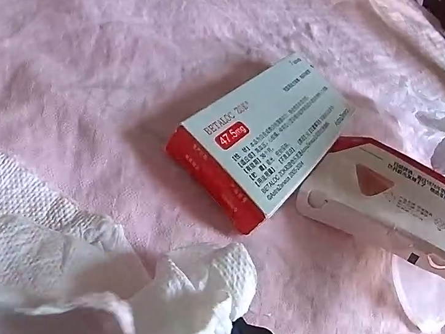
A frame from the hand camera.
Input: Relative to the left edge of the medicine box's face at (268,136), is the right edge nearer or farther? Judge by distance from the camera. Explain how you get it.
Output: Normal (right, down, forward): x=0.41, y=-0.55, z=-0.73
Result: farther
